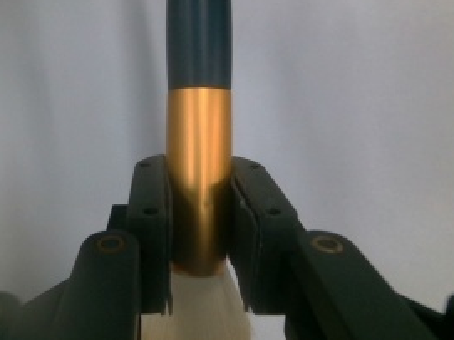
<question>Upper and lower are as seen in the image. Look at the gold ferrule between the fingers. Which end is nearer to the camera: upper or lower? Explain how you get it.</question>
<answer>Ends: upper (199, 88); lower (199, 275)
Axis, lower to upper (right, down, forward): [0.01, -0.99, -0.10]
Result: Upper.</answer>
